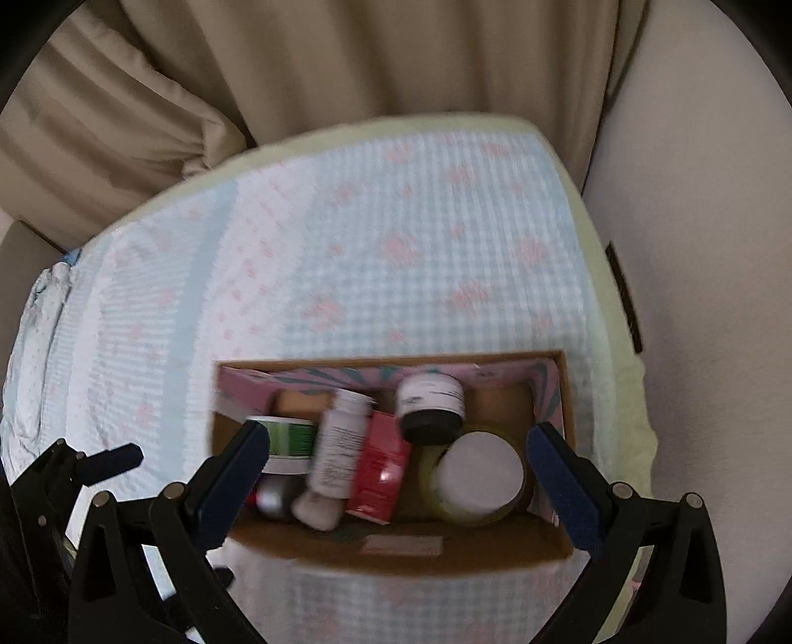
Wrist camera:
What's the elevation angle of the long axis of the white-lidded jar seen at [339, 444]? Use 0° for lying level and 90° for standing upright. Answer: 2°
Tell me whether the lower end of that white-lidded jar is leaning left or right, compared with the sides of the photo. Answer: left
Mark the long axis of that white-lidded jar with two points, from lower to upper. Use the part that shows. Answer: [326, 497] and [353, 391]
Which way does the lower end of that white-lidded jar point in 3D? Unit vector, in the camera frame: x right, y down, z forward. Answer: x=-0.23, y=0.90, z=-0.36
